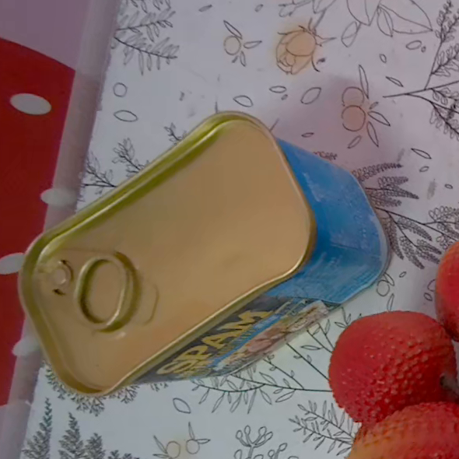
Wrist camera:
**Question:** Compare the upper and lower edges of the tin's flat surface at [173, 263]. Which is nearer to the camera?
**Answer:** lower

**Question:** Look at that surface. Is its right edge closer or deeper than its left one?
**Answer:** closer

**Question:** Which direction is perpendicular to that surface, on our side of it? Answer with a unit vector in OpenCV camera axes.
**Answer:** (-0.68, -0.15, -0.72)

